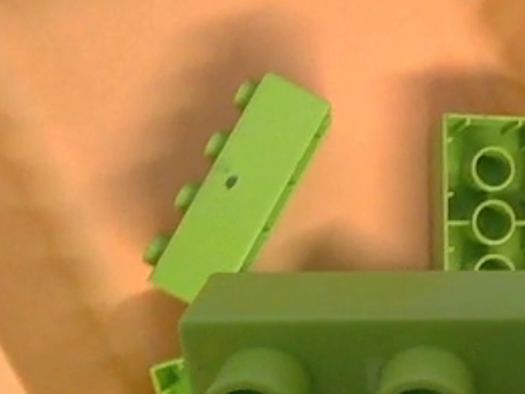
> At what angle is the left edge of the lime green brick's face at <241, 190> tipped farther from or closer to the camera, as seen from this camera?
6° farther
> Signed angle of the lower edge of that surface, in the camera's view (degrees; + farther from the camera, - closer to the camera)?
-3
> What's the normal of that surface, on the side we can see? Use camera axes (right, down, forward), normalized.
x=-0.08, y=-0.05, z=-1.00
